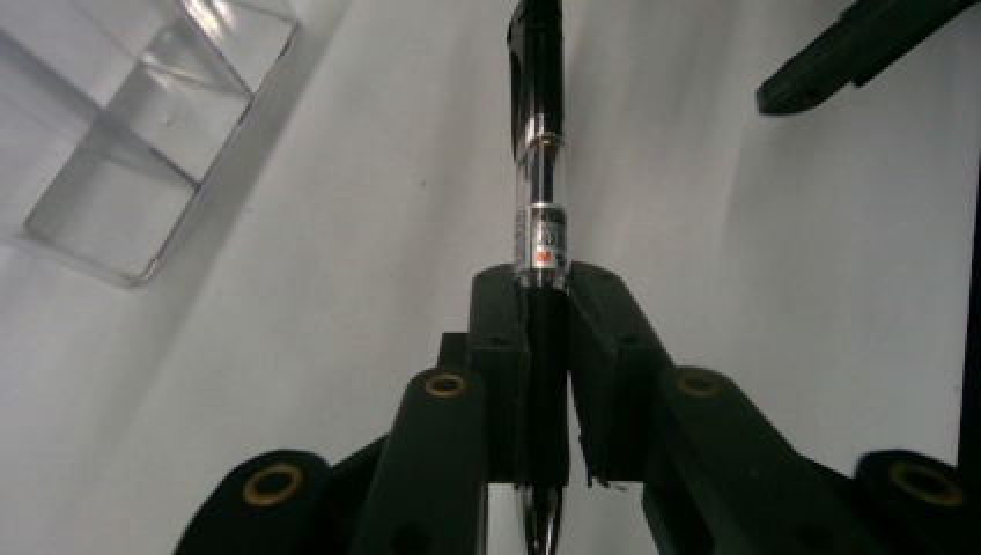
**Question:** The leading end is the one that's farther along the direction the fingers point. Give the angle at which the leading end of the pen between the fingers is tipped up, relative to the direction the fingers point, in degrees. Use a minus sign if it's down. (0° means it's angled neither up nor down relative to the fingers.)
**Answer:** 59

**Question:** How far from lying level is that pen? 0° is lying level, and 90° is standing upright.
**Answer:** 4°.

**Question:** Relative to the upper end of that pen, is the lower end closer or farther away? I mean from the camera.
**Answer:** Closer.

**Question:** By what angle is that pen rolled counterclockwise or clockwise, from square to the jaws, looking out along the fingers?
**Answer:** 0°.

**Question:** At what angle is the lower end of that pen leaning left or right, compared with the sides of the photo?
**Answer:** 1° right.

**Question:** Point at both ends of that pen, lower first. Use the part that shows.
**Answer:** 546,554 and 536,0

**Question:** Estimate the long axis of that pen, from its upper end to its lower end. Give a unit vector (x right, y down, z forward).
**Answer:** (-0.01, 0.97, -0.24)

